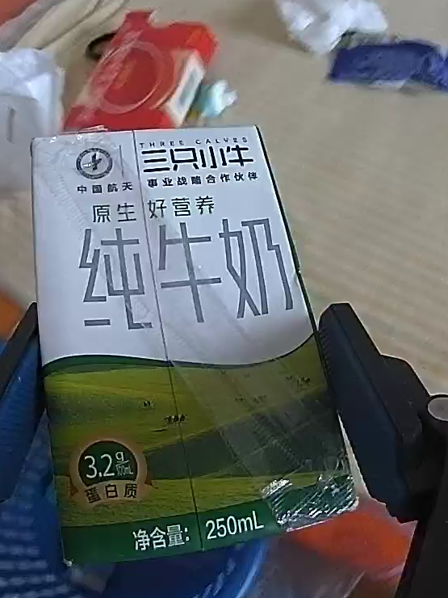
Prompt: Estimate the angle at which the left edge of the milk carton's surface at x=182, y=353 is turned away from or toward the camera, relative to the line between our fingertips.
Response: toward the camera by 7 deg

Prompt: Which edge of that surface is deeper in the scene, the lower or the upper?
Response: the upper edge

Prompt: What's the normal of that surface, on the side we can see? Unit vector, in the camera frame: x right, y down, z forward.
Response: [0.19, -0.33, -0.92]

